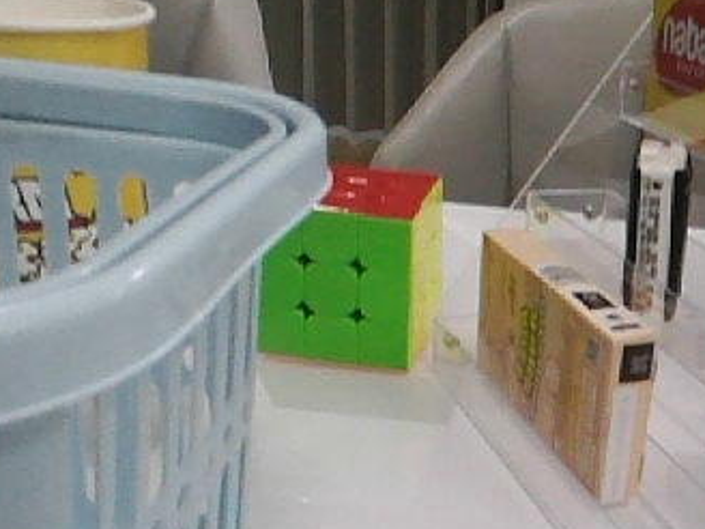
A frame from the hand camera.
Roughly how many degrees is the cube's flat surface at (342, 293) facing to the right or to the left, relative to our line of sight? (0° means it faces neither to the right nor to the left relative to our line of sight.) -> Left by 17°
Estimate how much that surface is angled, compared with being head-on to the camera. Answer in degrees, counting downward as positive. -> 23
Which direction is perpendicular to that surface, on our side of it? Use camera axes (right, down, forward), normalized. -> [-0.27, 0.35, -0.90]
